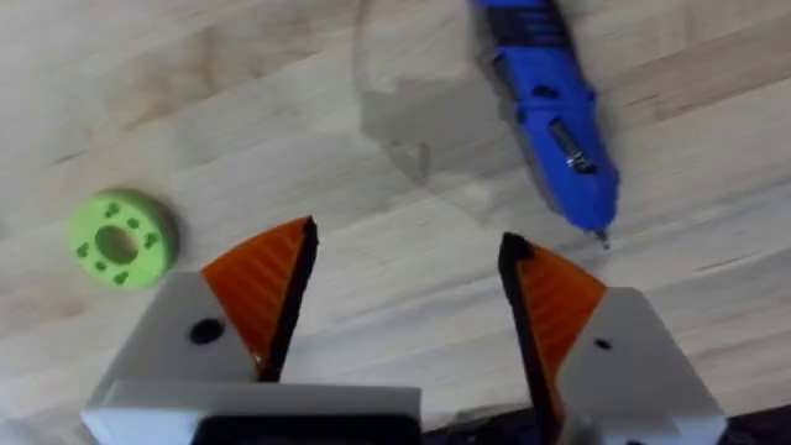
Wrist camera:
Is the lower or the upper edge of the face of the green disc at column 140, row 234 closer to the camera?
Upper.
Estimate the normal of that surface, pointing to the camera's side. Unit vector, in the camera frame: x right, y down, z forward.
x=-0.06, y=0.38, z=-0.92
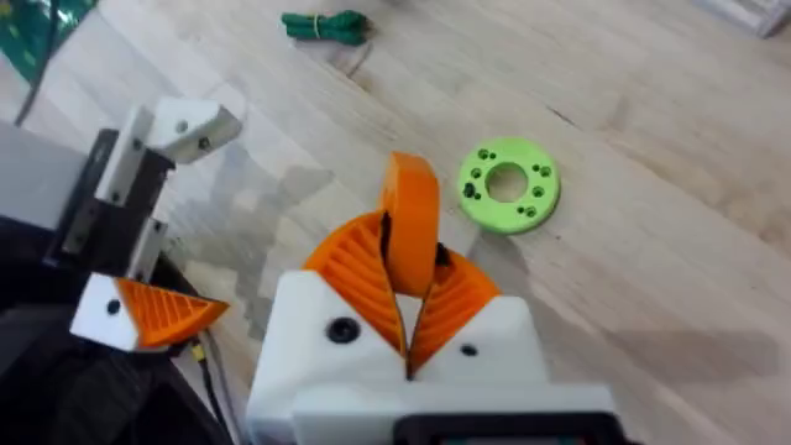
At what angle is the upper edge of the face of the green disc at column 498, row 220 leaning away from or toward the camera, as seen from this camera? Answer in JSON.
{"direction": "away", "degrees": 11}
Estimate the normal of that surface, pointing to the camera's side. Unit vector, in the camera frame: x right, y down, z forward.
x=-0.30, y=-0.19, z=-0.93
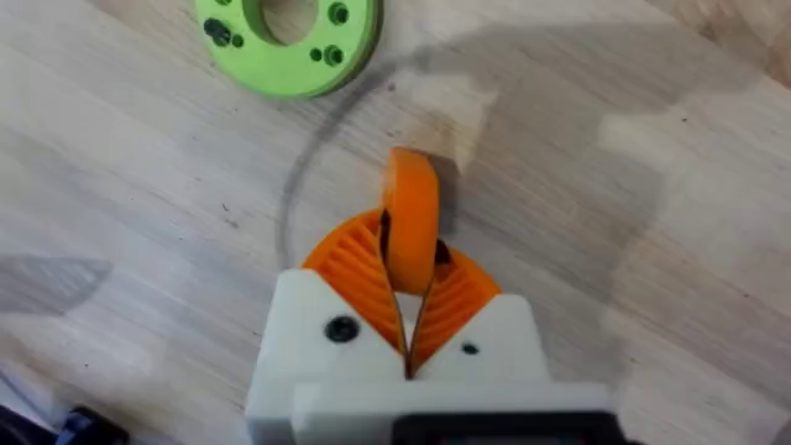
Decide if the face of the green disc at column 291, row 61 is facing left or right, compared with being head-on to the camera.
Left.
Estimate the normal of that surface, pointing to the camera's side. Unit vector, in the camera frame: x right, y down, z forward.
x=-0.15, y=0.31, z=-0.94
